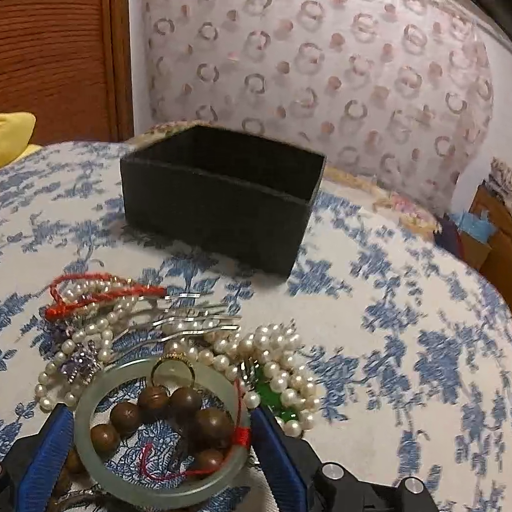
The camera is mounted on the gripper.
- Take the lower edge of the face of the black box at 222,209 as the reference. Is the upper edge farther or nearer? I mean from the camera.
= nearer
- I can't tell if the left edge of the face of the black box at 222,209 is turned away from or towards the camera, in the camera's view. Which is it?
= away
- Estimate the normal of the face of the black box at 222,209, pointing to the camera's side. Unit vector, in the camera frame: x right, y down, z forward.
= (-0.31, 0.53, -0.79)
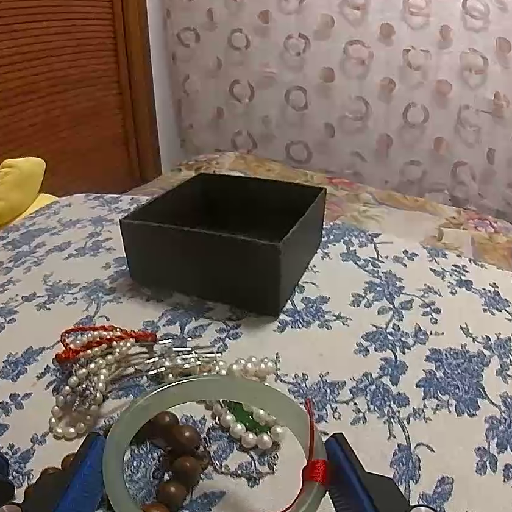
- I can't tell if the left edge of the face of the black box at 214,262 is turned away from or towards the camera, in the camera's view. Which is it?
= away
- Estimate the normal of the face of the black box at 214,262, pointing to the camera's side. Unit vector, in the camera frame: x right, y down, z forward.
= (-0.38, 0.46, -0.80)
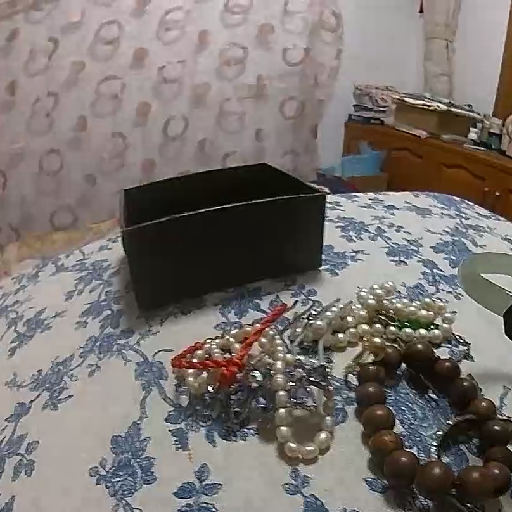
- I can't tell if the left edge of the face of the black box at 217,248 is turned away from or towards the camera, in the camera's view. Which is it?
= towards
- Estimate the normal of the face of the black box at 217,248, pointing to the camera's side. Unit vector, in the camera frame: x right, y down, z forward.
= (0.31, 0.39, -0.87)
